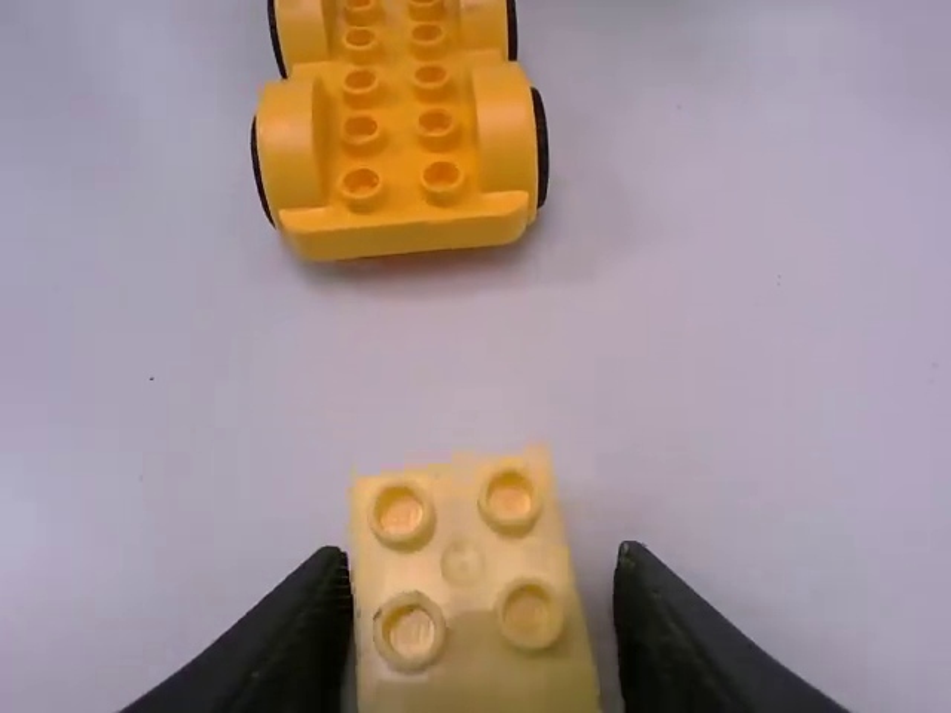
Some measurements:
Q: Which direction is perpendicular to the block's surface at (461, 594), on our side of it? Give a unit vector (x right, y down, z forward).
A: (-0.01, -0.46, -0.89)
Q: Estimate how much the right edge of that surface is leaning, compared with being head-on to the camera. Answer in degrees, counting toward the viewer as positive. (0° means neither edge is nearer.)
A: 2
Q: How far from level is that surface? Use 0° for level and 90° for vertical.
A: 2°.
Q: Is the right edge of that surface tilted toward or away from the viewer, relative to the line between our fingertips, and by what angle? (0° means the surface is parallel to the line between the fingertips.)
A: Away by 1°.
